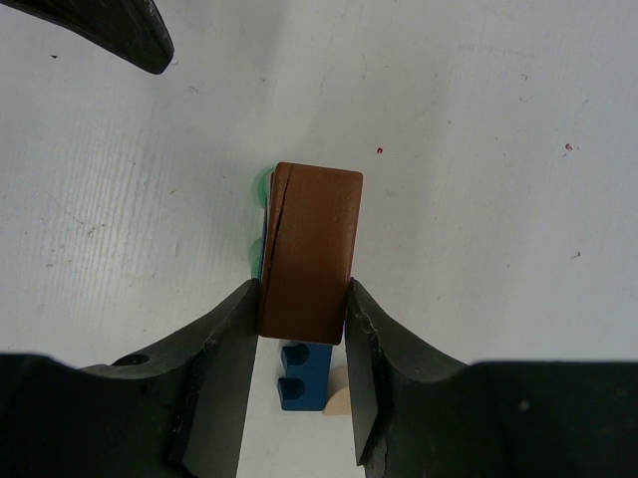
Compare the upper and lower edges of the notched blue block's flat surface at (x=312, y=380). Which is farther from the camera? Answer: lower
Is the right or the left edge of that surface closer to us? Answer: left
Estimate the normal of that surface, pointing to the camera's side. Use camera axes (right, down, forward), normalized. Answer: (0.23, 0.14, -0.96)
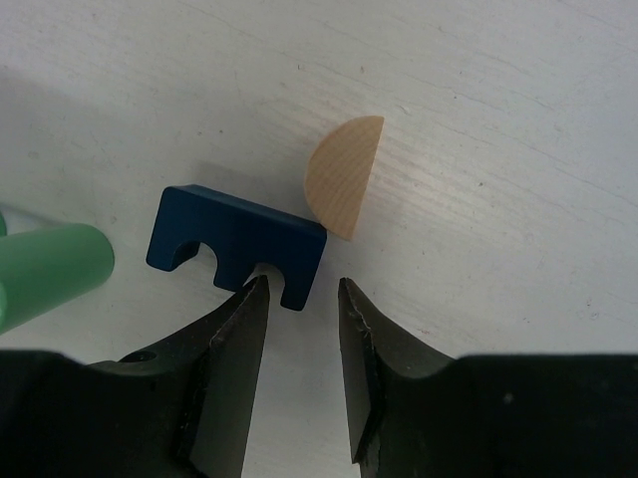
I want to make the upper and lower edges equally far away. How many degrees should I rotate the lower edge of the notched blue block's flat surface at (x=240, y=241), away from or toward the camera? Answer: turn it toward the camera by 14°
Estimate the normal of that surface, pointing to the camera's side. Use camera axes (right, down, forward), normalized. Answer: (0.01, 0.23, -0.97)
